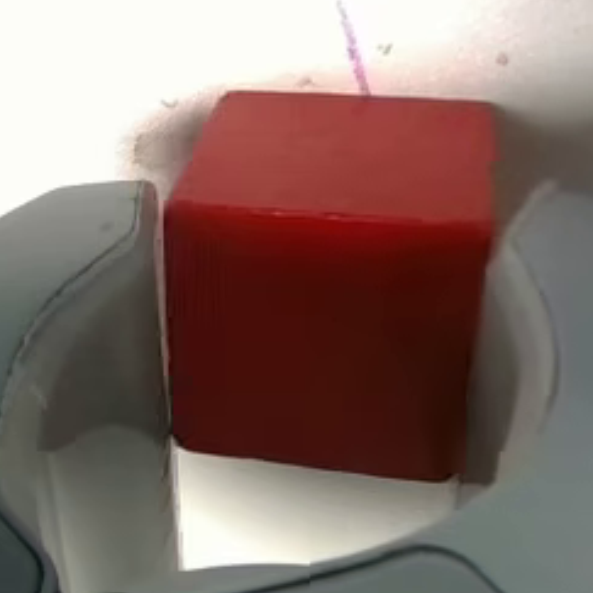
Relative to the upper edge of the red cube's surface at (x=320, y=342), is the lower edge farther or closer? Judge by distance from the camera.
farther
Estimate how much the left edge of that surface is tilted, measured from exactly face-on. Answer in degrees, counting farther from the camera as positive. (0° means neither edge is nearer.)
6
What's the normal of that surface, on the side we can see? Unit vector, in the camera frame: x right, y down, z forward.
x=-0.12, y=0.42, z=-0.90
